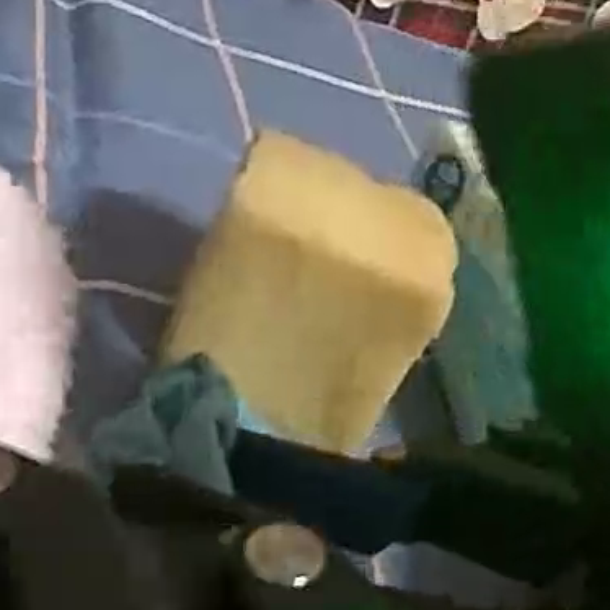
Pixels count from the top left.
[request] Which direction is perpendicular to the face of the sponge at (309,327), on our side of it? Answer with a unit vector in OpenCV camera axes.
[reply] (-0.02, 0.53, -0.84)
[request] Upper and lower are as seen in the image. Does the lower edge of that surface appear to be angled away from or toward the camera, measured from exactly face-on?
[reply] away
